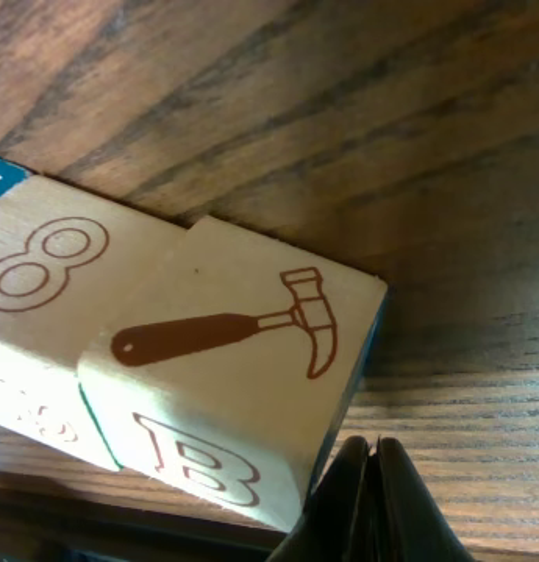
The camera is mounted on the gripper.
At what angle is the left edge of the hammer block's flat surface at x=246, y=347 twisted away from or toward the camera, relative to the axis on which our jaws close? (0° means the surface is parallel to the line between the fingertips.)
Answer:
Toward the camera by 6°.
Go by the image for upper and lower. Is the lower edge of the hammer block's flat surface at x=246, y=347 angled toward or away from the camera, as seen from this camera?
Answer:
Toward the camera.
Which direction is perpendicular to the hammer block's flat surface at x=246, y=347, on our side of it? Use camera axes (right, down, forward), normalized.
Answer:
(-0.05, -0.58, -0.82)
